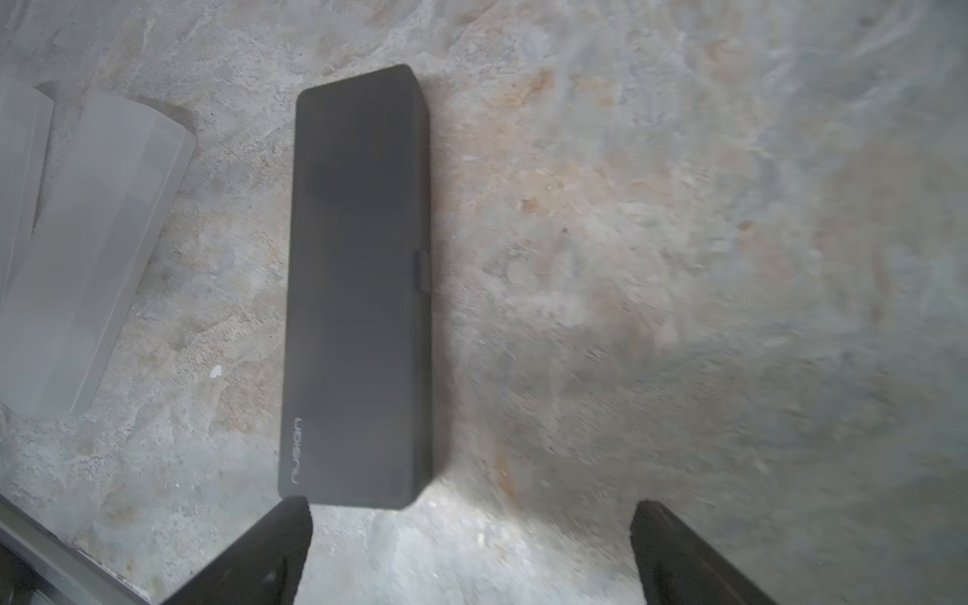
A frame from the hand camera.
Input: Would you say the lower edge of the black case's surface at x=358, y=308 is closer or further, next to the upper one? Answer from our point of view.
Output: Closer
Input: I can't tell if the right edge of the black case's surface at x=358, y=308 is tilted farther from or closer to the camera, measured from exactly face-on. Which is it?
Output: Closer
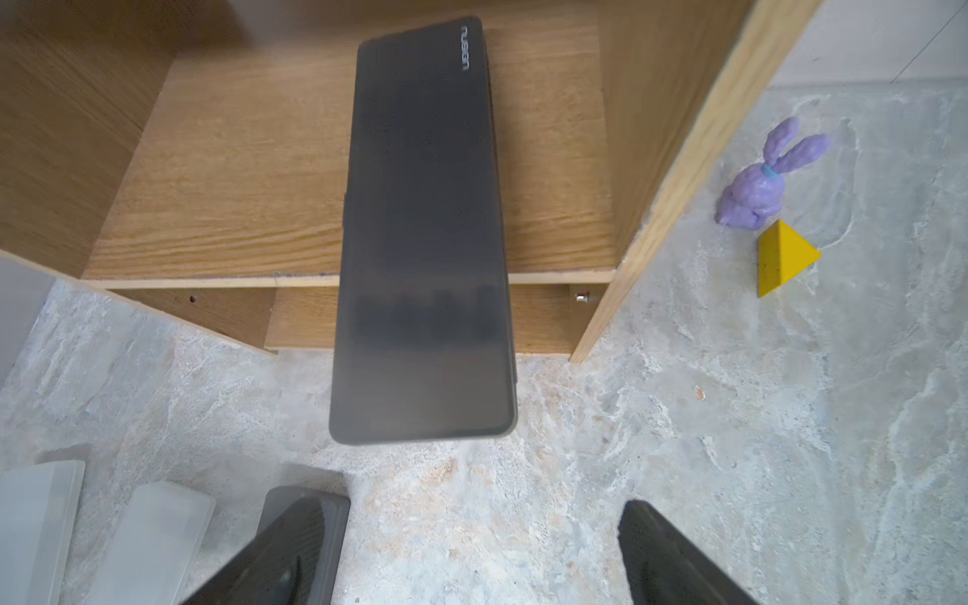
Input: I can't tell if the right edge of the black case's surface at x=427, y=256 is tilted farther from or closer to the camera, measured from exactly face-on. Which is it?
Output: Closer
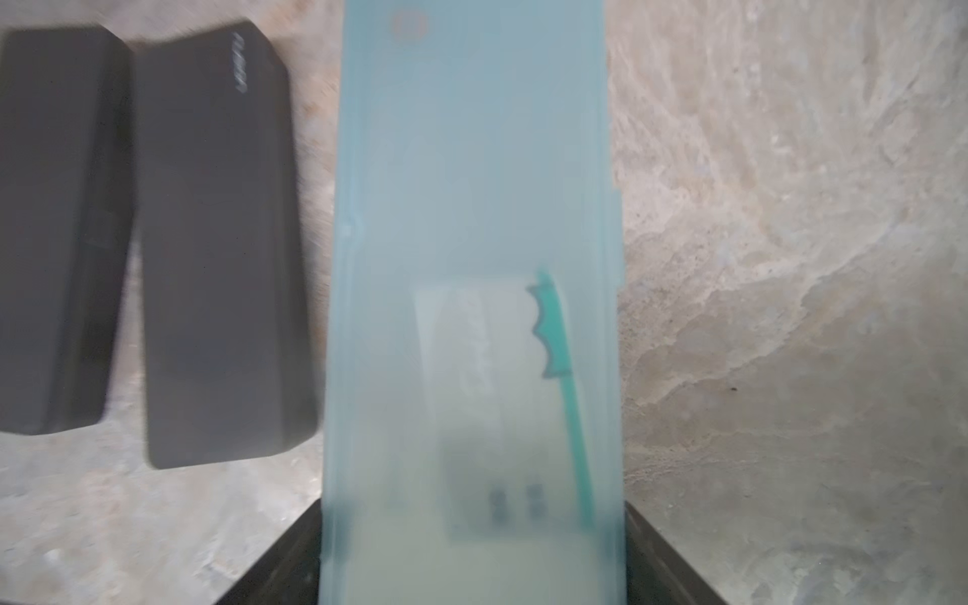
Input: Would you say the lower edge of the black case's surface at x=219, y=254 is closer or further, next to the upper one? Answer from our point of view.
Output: Closer
